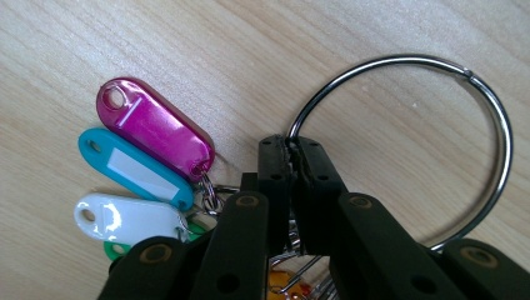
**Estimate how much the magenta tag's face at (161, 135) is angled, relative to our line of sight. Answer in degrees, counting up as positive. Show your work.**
Normal (right, down, forward): (0.04, 0.30, -0.95)
Result: -15

